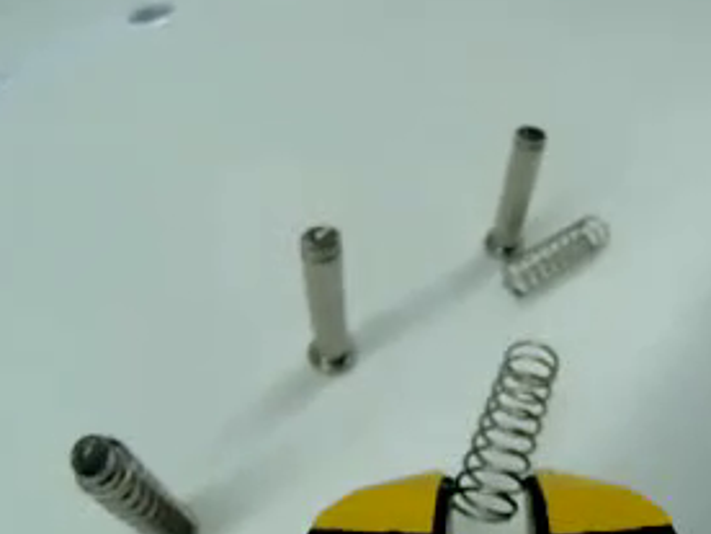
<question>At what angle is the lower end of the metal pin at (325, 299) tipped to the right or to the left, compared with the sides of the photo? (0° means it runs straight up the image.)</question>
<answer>6 degrees right</answer>
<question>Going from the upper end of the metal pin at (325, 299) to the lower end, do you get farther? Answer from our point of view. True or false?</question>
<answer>True</answer>
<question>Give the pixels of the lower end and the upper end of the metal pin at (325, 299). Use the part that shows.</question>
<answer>(334, 373) and (319, 225)</answer>
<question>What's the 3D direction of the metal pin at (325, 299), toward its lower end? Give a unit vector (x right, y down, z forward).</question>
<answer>[0.01, 0.67, 0.74]</answer>
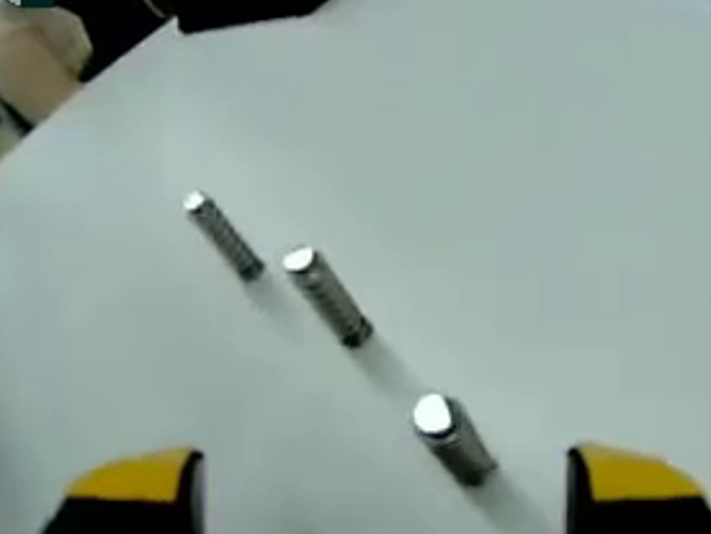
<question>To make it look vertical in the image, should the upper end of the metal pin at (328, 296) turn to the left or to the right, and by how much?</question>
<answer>Turn it 36 degrees right</answer>
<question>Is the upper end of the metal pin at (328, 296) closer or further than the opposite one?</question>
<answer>Closer</answer>
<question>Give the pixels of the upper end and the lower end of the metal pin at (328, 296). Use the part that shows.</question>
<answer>(295, 251) and (362, 342)</answer>
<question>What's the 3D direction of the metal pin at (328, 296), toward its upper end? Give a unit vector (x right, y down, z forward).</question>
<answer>[-0.38, -0.60, -0.71]</answer>
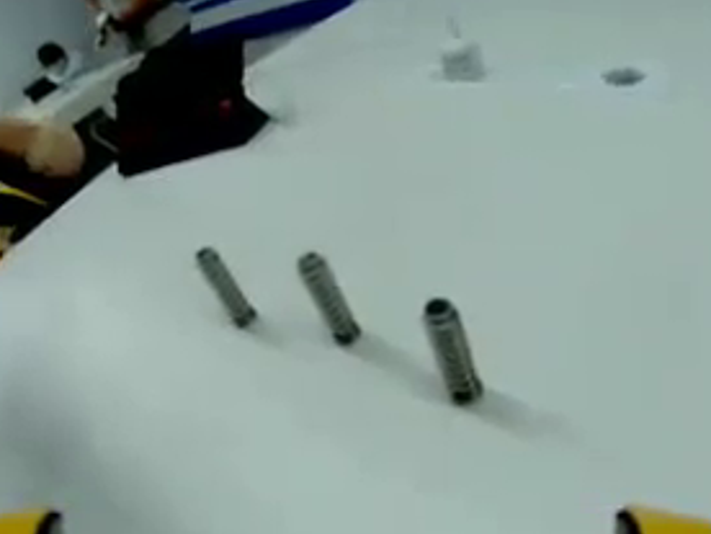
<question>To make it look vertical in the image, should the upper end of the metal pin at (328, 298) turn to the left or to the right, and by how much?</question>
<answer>Turn it 26 degrees right</answer>
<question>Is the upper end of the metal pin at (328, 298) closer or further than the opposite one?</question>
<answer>Closer</answer>
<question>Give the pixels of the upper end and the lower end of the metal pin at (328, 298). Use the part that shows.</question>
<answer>(306, 253) and (351, 343)</answer>
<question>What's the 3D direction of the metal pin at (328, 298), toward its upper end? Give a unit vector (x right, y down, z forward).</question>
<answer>[-0.32, -0.75, -0.57]</answer>
